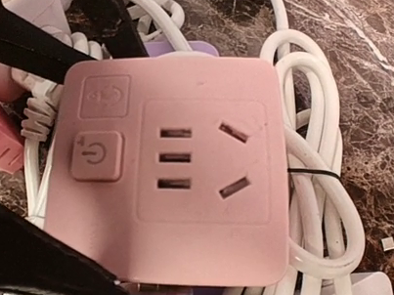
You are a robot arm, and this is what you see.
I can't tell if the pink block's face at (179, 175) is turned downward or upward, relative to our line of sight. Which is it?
Up

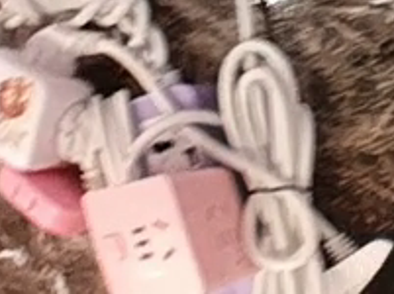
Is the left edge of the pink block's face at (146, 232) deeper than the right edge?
Yes

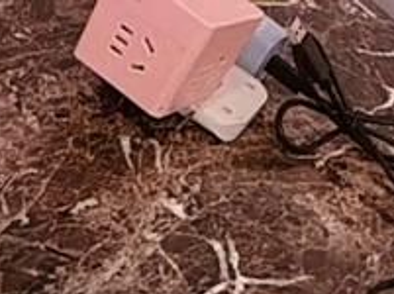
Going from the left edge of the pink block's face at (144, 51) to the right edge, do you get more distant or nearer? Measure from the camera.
Nearer

